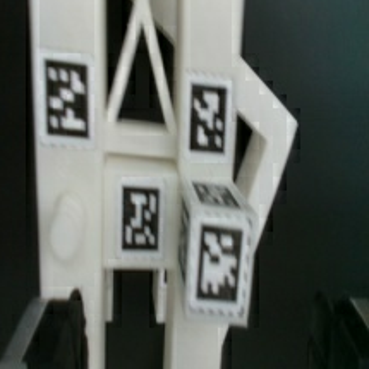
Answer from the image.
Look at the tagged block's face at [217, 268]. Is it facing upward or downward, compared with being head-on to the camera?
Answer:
Downward.
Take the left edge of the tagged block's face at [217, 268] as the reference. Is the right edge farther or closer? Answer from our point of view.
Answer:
Farther.
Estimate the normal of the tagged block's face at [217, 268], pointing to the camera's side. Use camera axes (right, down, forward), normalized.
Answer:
[0.16, 0.26, -0.95]
